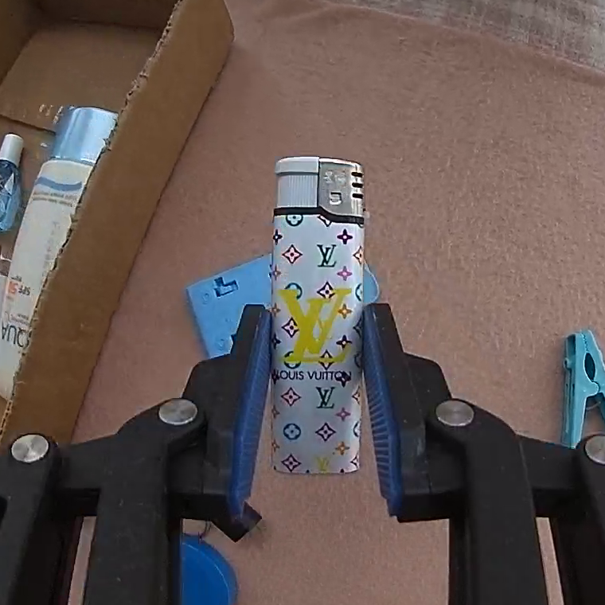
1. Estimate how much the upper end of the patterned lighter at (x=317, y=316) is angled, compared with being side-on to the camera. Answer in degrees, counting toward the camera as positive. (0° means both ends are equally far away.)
3
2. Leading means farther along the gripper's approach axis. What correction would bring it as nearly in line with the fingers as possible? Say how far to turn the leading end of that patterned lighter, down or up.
Turn it 64° down.
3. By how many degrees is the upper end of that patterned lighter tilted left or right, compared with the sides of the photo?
1° right.
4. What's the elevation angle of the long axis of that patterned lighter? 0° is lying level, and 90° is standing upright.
11°.
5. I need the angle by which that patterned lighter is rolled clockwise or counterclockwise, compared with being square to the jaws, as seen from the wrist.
1° clockwise.
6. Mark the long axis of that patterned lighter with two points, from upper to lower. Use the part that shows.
(x=321, y=157) and (x=314, y=475)
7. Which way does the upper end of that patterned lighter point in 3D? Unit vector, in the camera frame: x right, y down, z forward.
x=0.02, y=-1.00, z=-0.02
